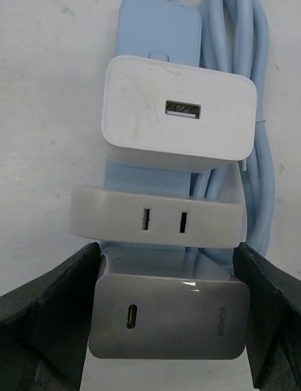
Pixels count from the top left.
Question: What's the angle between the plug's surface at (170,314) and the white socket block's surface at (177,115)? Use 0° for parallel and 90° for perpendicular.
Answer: 2°

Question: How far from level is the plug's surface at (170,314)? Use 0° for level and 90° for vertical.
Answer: 0°

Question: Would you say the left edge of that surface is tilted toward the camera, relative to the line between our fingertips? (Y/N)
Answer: Y

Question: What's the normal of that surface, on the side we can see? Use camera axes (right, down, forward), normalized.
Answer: [0.05, -0.03, -1.00]

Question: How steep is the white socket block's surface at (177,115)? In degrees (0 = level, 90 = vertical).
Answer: 1°

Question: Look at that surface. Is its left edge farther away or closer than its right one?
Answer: closer

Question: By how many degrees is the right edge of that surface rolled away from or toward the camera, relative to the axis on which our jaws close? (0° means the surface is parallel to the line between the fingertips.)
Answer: 10° away from the camera

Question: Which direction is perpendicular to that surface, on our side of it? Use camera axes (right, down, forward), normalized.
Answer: [0.08, -0.02, -1.00]

